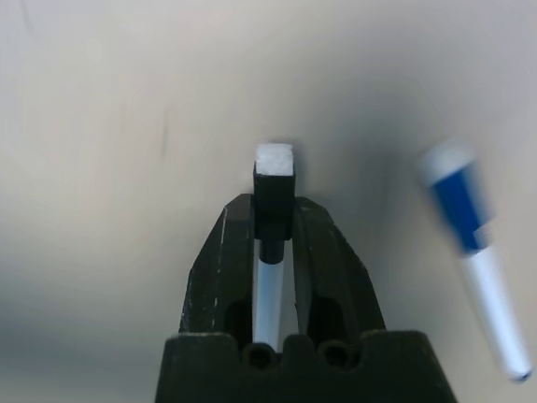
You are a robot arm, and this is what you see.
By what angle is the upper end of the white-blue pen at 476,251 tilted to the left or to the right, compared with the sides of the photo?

Left by 18°

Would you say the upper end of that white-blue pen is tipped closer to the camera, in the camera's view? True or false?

True

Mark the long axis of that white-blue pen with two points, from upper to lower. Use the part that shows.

441,143 and 519,381

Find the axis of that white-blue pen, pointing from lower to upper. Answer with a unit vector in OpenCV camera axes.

[-0.42, -0.82, -0.40]

